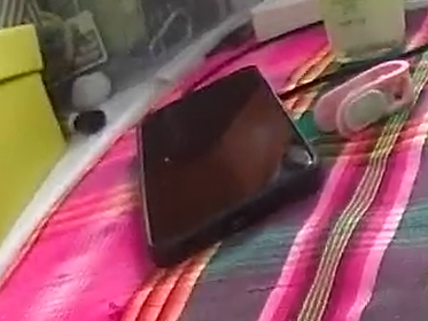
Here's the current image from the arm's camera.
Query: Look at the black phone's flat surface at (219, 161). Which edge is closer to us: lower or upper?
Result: The lower edge
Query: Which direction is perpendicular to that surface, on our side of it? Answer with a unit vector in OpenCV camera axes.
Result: x=-0.38, y=-0.83, z=-0.40
